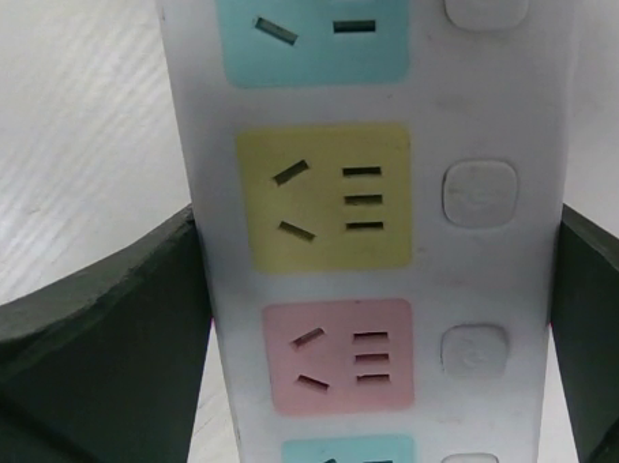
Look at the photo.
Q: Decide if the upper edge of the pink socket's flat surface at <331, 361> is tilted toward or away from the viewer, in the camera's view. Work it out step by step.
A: Normal (right, down, forward): [-0.08, 0.48, -0.88]
Result: toward
